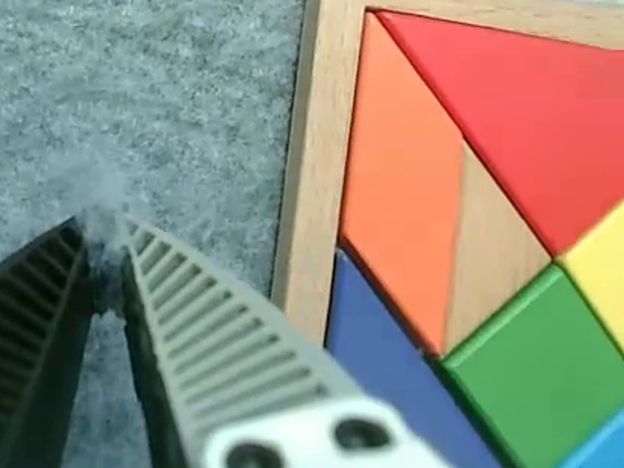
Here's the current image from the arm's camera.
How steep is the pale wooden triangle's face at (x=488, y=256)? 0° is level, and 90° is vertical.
1°.
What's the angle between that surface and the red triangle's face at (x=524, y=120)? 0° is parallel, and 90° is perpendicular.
1°.
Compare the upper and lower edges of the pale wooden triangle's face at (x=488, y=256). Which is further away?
Lower.
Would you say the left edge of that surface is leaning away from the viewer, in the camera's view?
No.
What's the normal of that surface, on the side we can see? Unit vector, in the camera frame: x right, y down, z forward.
(0.42, 0.11, -0.90)
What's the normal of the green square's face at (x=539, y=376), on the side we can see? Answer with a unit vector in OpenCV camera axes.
(0.40, 0.11, -0.91)
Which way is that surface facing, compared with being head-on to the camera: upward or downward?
Down.
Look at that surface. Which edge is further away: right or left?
Right.
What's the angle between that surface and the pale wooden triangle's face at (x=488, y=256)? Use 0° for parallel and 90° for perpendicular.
1°.
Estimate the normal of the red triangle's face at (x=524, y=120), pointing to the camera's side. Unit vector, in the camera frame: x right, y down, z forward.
(0.42, 0.09, -0.90)
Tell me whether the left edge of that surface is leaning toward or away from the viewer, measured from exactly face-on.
Toward.
